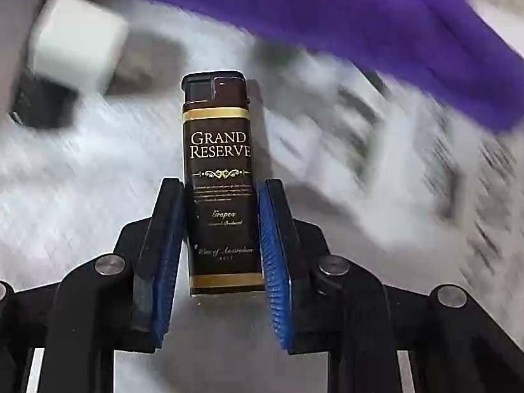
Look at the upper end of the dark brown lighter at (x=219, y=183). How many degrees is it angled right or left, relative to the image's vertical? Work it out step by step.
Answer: Ends: upper (x=206, y=71); lower (x=232, y=294)
Result: 7° left
